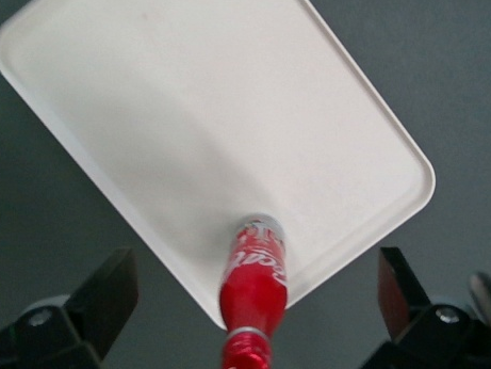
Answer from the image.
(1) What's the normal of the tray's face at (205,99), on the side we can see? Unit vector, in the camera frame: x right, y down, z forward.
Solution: x=-0.04, y=0.26, z=-0.96
